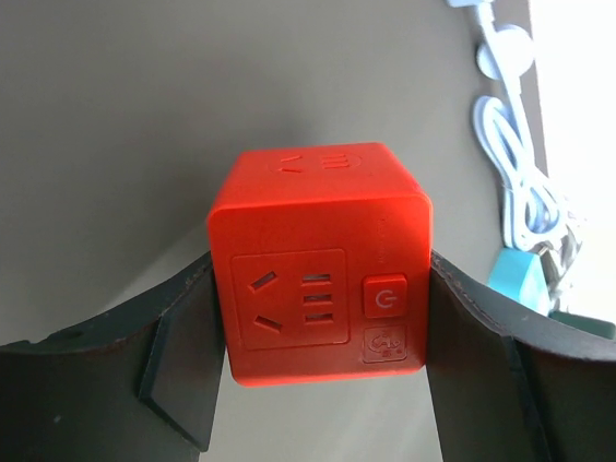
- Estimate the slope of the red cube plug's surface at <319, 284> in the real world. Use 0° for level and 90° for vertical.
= 45 degrees
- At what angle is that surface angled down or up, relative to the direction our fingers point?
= up by 33 degrees
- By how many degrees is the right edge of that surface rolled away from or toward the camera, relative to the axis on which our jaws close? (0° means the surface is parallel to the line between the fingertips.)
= away from the camera by 2 degrees
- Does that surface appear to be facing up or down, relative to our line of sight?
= down
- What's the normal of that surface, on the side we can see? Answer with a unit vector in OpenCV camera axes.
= x=-0.01, y=0.36, z=-0.93
